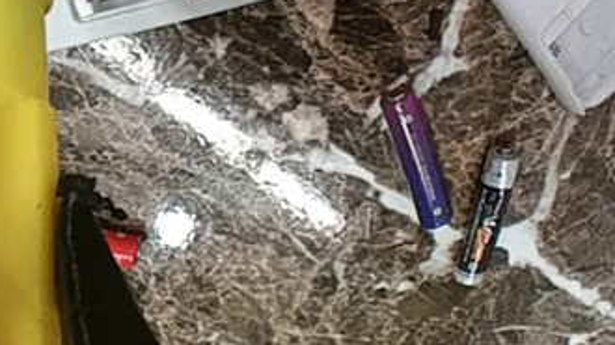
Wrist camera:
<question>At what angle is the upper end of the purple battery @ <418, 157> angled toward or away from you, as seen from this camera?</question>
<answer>27 degrees toward</answer>
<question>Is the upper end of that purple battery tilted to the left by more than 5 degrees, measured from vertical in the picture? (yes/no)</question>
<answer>yes</answer>
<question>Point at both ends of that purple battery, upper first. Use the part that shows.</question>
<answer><394, 87> and <439, 227></answer>
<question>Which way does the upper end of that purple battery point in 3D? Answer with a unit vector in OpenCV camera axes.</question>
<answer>x=-0.35, y=-0.85, z=-0.40</answer>
